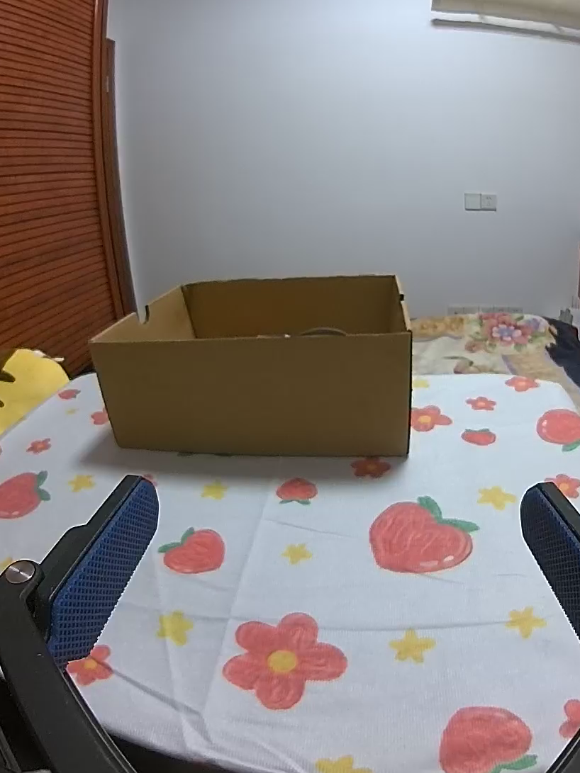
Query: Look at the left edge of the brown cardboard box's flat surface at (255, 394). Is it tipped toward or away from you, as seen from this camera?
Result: away from me
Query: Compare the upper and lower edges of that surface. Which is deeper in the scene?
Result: the lower edge
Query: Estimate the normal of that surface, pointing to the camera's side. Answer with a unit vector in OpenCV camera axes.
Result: x=-0.16, y=0.49, z=-0.86
